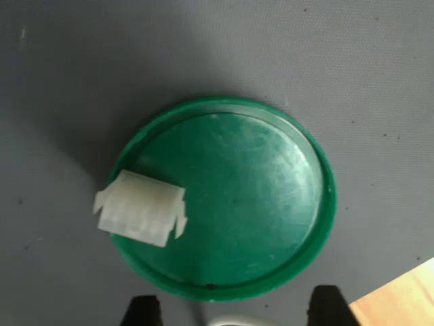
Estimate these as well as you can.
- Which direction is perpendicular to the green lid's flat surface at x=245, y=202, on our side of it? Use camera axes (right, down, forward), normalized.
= (0.01, 0.39, -0.92)
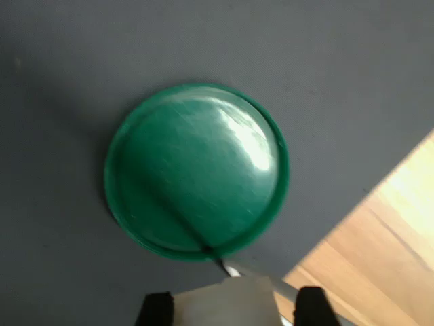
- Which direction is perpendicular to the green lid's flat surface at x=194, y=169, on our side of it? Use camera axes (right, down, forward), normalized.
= (0.14, 0.30, -0.94)
